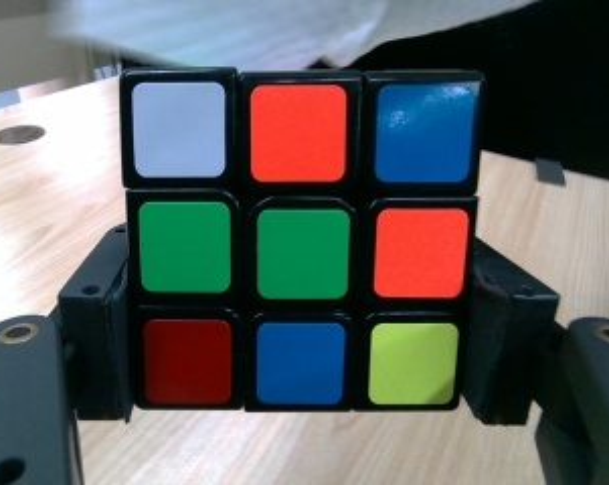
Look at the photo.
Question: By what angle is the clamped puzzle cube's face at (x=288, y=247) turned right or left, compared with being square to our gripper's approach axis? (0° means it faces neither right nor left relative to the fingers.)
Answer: 3 deg left

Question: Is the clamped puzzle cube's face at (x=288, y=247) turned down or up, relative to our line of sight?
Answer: Down

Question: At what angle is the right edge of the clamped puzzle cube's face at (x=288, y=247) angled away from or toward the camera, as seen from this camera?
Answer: 4 deg away

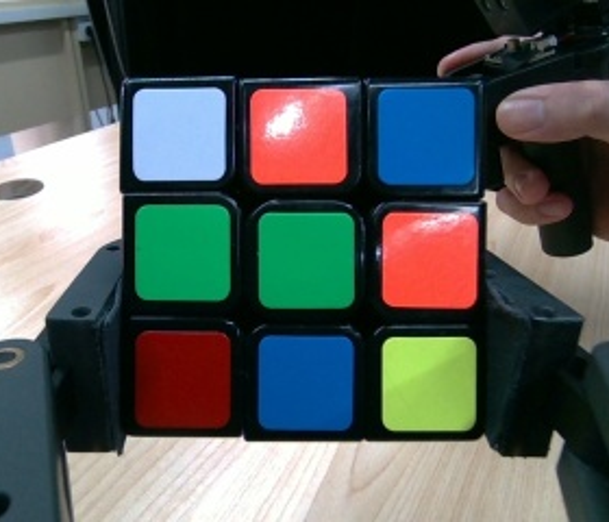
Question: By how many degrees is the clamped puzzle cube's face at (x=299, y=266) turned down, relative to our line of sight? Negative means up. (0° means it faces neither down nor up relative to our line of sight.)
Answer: 3

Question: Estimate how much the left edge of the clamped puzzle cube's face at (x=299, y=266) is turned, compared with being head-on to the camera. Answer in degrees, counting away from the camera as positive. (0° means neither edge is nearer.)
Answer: -5

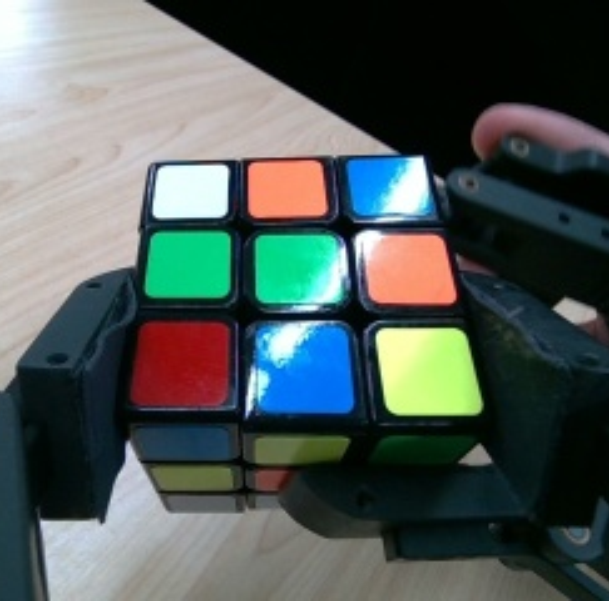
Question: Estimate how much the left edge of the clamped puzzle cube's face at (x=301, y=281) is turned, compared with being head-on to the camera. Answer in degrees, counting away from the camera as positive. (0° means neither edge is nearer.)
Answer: -4

